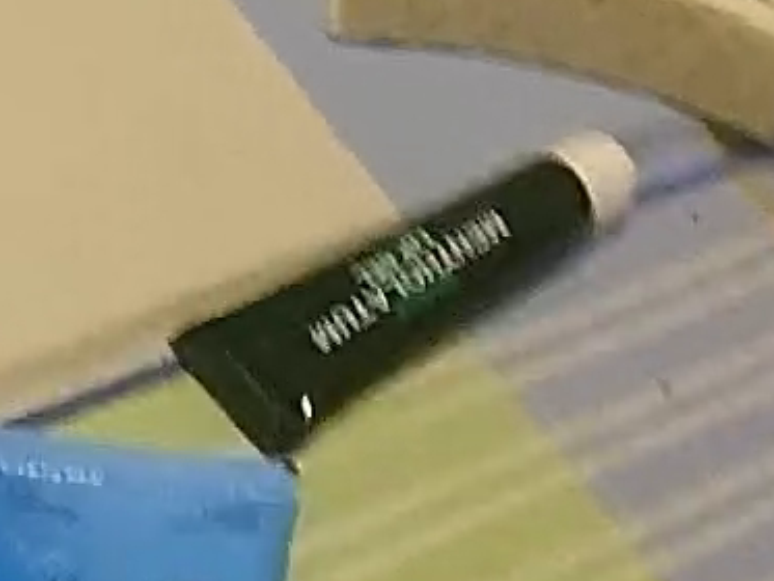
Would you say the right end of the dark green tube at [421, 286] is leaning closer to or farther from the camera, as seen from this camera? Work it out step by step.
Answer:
Ends: right [637, 160]; left [205, 415]
Axis, left to right (right, down, forward): x=0.75, y=-0.45, z=0.48
Result: Farther from the camera.
